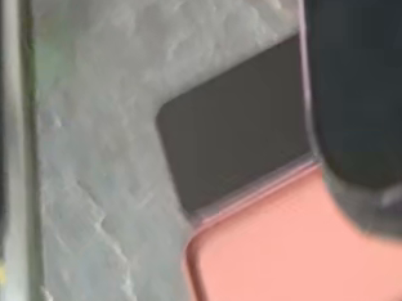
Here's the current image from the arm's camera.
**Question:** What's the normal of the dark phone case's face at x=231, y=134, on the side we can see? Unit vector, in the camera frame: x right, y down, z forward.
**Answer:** [-0.30, -0.51, -0.81]

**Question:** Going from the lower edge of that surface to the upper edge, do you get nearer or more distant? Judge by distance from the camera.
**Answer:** more distant

